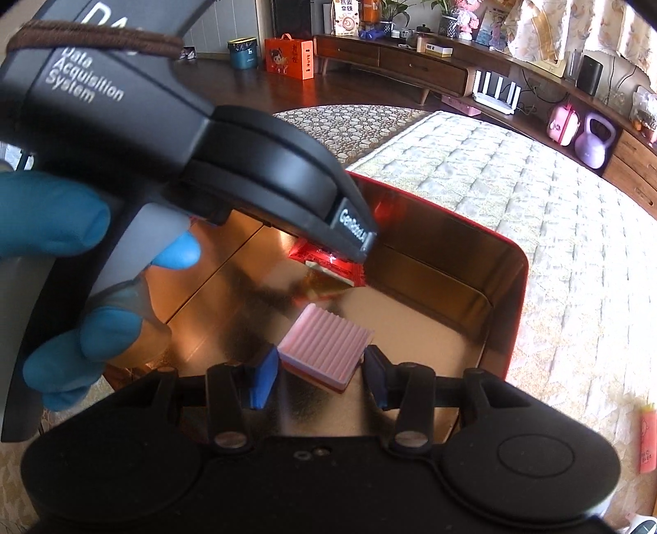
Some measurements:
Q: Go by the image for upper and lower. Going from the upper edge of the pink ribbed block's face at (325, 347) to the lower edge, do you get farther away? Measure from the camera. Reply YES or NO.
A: NO
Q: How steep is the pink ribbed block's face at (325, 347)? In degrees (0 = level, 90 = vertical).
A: 2 degrees
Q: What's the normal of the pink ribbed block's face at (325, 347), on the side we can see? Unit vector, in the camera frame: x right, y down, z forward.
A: [0.03, -0.61, -0.79]
